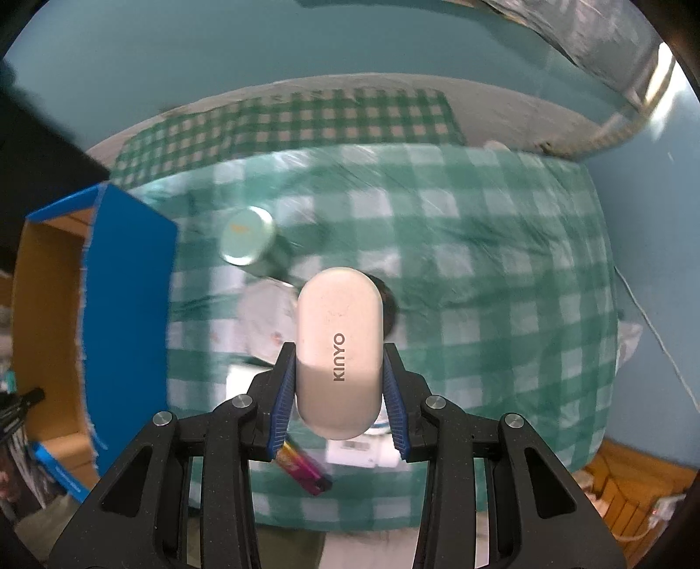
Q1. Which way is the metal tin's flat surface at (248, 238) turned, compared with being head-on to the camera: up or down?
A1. up

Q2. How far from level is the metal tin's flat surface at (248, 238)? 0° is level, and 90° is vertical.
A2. 2°

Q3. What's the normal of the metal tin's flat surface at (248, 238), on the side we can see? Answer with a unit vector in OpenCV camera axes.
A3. x=0.01, y=-0.15, z=-0.99

